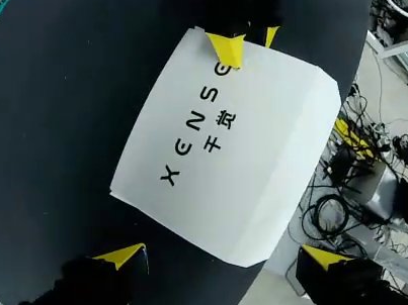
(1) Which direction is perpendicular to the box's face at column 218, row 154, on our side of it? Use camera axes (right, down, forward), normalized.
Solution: [-0.34, -0.13, -0.93]
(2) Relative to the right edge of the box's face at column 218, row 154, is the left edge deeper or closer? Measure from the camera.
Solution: deeper
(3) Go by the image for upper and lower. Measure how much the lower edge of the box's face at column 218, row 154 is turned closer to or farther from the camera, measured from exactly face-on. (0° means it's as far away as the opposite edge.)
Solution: closer by 8°
